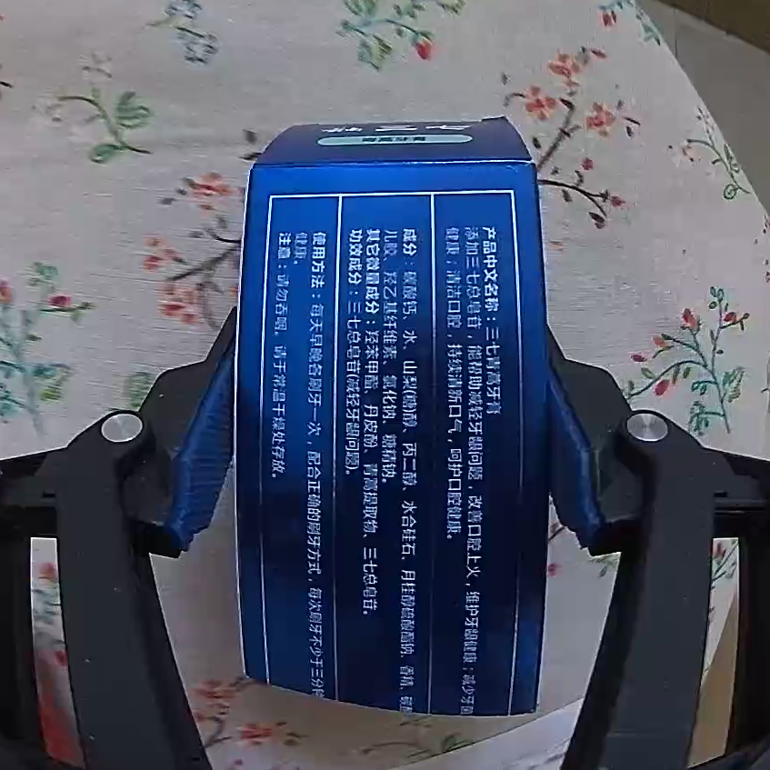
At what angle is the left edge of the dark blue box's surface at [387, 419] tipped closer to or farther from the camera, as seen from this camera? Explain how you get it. Normal (right, down, forward): [-0.08, 0.00, -1.00]
Result: 4 degrees farther
